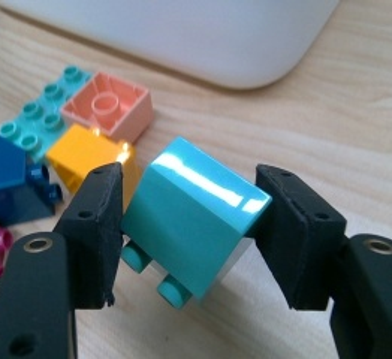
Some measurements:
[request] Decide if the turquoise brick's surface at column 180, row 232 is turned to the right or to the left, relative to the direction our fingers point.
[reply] to the left
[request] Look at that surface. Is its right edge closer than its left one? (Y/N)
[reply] Y
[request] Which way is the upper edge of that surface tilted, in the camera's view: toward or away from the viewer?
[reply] toward the viewer
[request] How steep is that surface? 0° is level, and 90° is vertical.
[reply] 47°
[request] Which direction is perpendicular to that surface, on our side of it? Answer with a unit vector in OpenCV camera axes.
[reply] x=-0.39, y=0.19, z=-0.90
